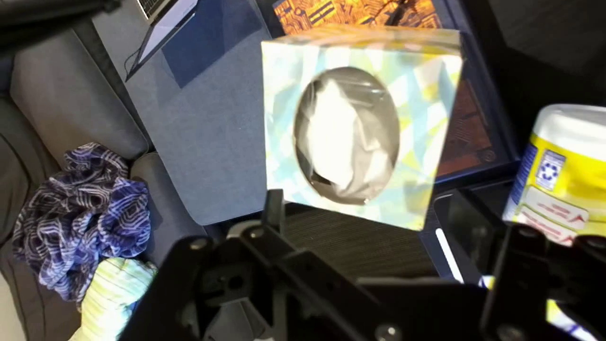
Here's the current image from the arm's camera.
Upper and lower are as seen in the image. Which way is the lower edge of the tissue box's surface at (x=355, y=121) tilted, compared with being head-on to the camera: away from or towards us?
Away from us.
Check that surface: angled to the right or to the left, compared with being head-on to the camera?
To the left.
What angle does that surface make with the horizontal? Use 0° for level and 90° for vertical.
12 degrees.
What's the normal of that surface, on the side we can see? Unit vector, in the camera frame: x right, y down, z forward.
[-0.34, 0.50, -0.80]
